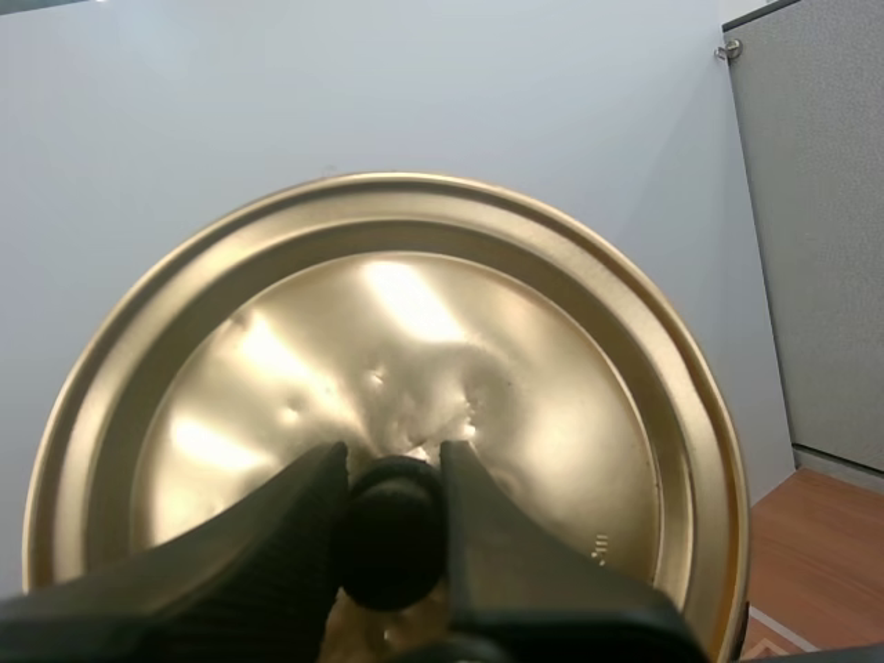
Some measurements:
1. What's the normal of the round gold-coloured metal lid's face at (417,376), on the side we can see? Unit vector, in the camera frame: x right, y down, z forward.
[0.01, -0.09, -1.00]
